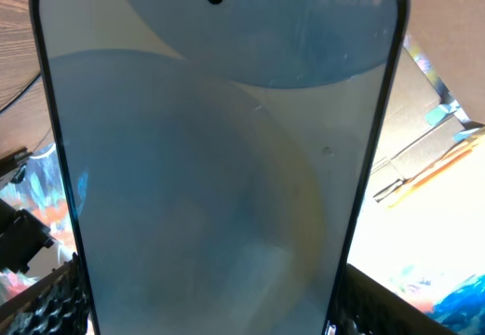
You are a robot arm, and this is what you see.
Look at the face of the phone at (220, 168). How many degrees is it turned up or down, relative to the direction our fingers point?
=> 6 deg up.
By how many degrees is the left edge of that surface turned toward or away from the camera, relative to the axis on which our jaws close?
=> 2 deg away.
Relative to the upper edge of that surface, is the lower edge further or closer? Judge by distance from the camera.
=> Further.
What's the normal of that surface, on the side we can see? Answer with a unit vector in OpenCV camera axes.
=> x=0.05, y=0.34, z=-0.94
